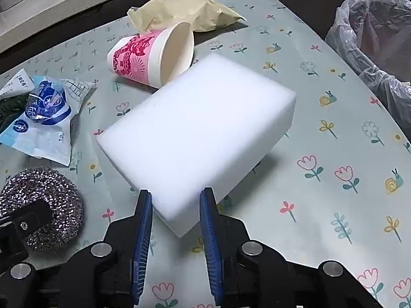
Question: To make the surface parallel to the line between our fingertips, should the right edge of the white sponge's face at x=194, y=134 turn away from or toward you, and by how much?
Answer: Turn it away from me by 13 degrees

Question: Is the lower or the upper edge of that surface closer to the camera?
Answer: Lower

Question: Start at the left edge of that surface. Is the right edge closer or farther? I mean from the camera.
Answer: Closer

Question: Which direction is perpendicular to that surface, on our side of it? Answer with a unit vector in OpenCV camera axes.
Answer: (-0.13, -0.53, -0.84)

